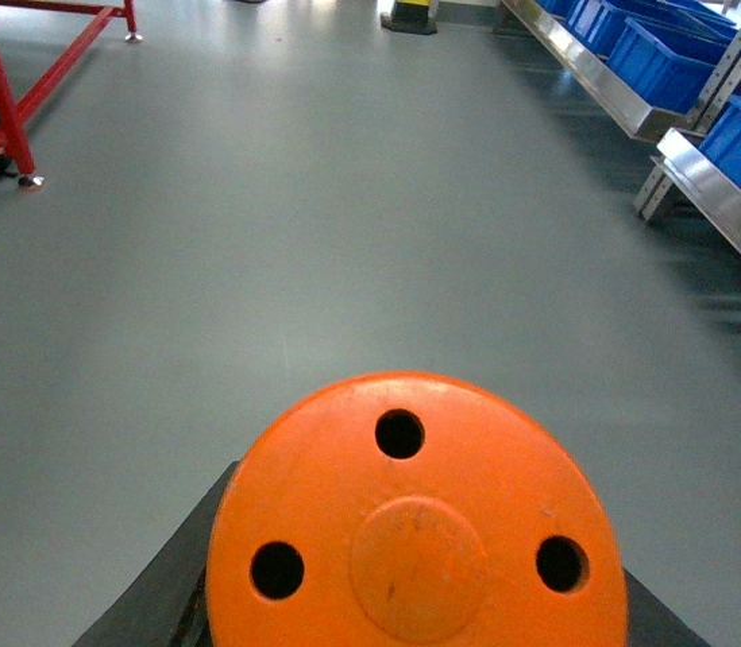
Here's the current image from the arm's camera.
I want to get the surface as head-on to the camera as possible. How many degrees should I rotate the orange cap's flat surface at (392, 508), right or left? turn it left by 5°
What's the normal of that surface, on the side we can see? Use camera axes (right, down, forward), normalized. (0.04, -0.15, -0.99)
